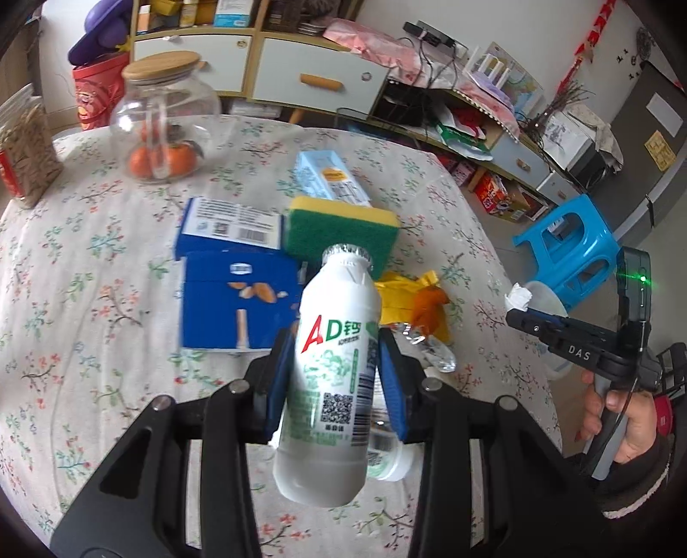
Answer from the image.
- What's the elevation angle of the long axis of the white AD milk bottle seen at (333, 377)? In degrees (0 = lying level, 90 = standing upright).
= 8°.
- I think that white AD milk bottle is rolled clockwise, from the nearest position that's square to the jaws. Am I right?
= Yes.
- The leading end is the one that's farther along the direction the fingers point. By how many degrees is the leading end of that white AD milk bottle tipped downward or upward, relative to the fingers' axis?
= Upward by 49°.
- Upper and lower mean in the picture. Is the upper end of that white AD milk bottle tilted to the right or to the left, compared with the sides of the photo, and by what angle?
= To the right by 7°.
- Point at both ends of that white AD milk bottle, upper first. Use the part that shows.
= (349, 244) and (315, 506)
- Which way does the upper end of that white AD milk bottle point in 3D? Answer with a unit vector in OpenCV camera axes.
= [0.11, -0.91, 0.41]
